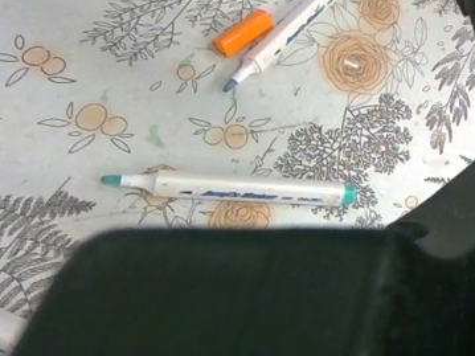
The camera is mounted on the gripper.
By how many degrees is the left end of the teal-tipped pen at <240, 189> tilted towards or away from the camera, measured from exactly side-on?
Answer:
Towards the camera by 4 degrees.
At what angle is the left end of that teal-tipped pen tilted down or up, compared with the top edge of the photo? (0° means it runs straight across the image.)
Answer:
Up by 3 degrees.
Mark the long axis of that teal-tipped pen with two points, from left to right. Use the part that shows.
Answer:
<100, 181> and <357, 196>
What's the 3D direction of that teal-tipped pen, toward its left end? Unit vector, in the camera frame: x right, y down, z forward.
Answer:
x=-0.99, y=-0.13, z=-0.06
